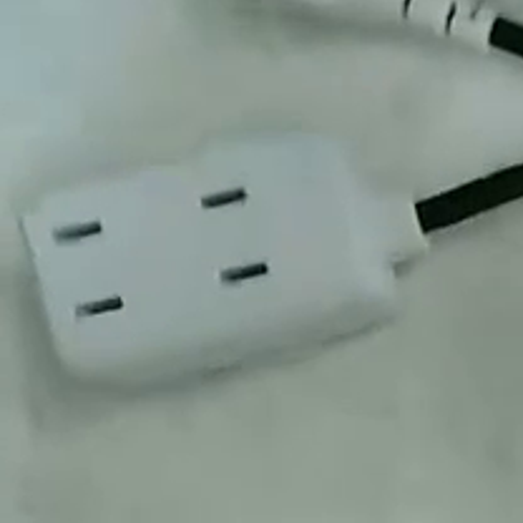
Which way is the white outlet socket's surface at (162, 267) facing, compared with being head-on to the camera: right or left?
left

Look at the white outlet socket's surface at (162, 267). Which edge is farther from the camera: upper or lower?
upper

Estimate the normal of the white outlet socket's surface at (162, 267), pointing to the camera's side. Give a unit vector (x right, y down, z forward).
(-0.34, -0.22, -0.92)

